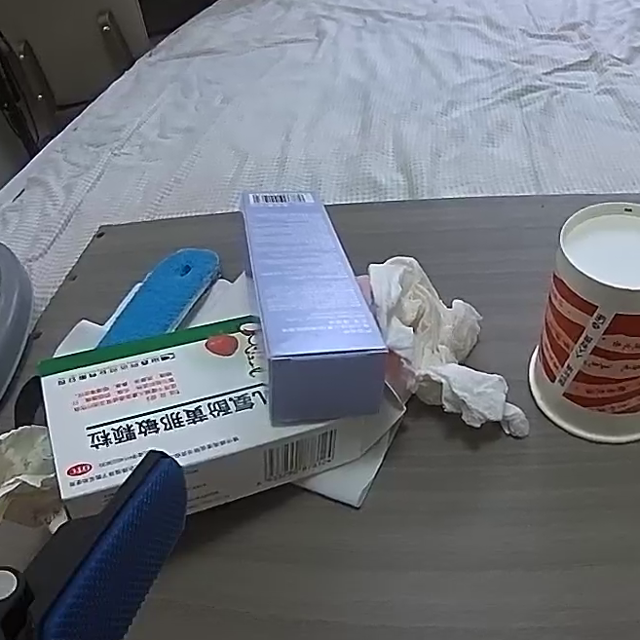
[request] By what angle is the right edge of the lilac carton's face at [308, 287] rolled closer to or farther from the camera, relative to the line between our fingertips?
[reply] farther from the camera by 8°
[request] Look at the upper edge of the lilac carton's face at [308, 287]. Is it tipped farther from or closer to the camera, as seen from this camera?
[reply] farther from the camera
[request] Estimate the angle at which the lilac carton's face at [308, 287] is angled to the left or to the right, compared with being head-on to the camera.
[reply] to the right by 5°
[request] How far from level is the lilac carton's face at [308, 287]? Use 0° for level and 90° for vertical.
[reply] 19°
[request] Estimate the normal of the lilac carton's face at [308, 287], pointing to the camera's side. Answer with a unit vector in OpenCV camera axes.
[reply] (0.05, -0.83, -0.56)
